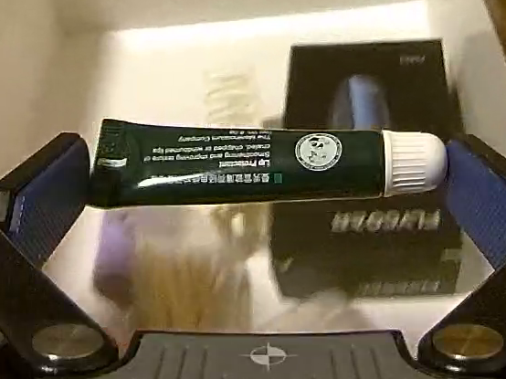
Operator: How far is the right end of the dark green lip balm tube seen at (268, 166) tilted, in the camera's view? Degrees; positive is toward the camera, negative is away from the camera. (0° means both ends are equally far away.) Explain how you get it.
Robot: Ends: right (449, 161); left (87, 163)
Axis, left to right (right, down, forward): x=1.00, y=0.00, z=-0.06
Result: 2
